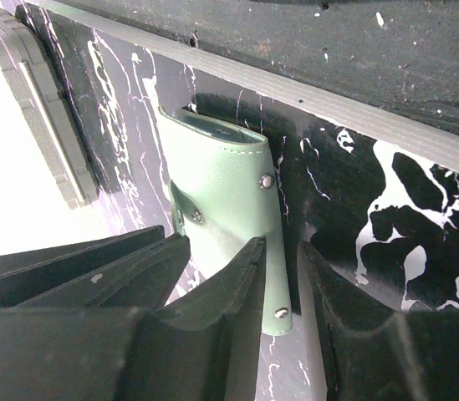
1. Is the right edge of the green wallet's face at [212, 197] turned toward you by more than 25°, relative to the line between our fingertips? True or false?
true
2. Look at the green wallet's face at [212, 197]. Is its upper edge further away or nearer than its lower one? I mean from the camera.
nearer
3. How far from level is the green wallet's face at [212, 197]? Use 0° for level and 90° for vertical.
5°
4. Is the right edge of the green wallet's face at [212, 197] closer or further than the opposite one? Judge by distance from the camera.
closer
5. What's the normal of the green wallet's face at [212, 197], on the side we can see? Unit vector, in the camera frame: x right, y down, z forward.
(-0.75, 0.46, -0.47)
